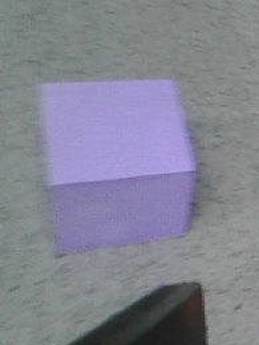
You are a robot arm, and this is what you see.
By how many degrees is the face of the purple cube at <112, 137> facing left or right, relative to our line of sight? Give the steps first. Normal (right, down, forward): x=-0.01, y=-0.60, z=-0.80
Result: 2 degrees left
